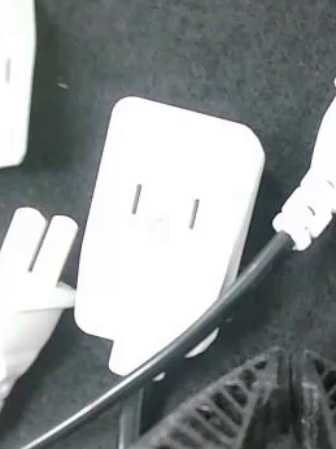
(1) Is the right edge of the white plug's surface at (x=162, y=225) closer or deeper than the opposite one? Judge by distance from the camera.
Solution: closer
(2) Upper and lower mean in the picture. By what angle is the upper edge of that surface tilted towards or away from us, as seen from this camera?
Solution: 6° away
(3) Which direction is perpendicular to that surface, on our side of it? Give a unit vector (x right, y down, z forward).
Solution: [-0.24, -0.10, -0.97]
